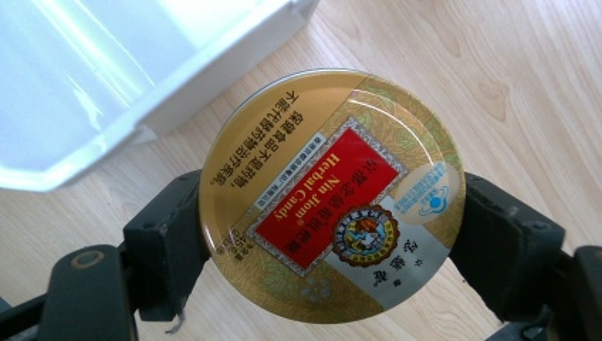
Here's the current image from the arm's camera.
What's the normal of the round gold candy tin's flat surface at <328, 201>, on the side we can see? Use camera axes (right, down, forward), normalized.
[0.03, 0.18, -0.98]
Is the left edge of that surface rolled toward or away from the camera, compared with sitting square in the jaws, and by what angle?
1 degree toward the camera
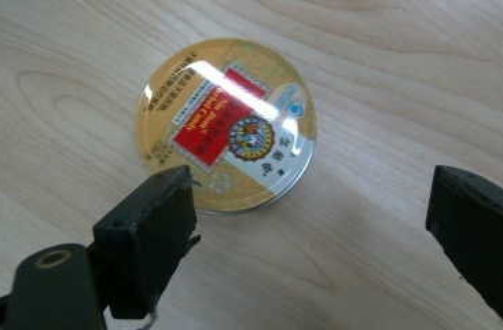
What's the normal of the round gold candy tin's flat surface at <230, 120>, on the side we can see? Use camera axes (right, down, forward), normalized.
[-0.09, -0.14, -0.99]
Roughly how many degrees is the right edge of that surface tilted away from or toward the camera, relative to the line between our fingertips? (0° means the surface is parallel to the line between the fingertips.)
1 degree away from the camera
